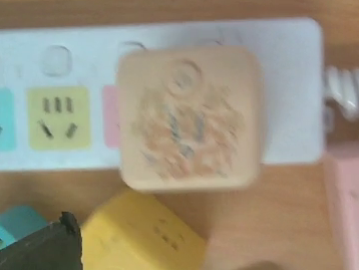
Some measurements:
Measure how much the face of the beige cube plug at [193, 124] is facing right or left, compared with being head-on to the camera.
11° left
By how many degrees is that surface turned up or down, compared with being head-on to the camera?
4° down
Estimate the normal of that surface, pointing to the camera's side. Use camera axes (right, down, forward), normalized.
x=-0.23, y=0.09, z=-0.97
